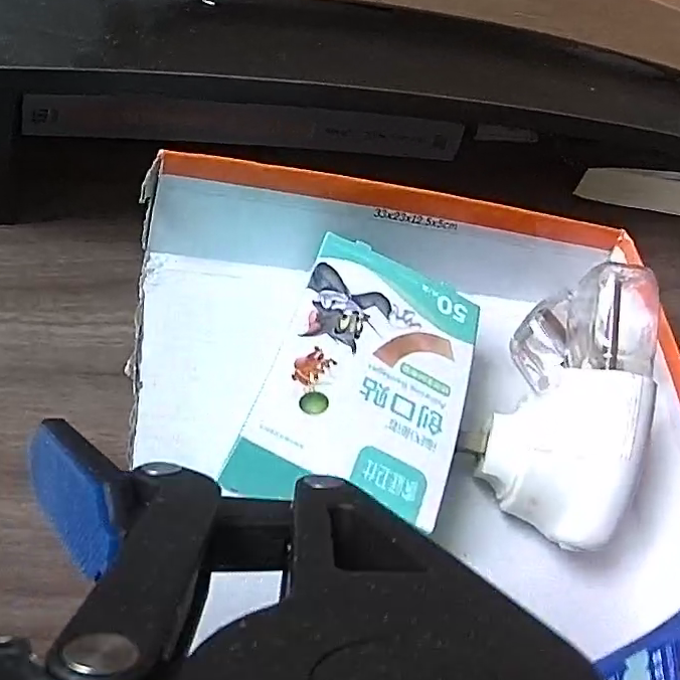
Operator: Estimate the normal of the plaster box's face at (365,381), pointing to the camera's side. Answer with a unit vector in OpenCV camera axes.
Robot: x=0.34, y=-0.60, z=-0.73
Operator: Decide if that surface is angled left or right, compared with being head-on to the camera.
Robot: Right
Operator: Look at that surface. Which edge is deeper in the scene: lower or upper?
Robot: Upper
